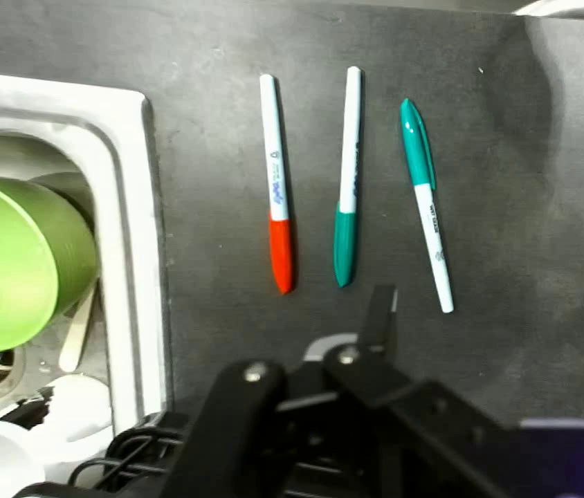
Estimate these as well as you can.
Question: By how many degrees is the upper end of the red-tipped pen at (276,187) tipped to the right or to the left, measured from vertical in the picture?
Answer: Left by 4°.

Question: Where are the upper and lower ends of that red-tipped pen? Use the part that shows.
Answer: (268,74) and (284,293)

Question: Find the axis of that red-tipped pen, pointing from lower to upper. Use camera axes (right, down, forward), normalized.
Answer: (-0.06, -0.98, -0.18)

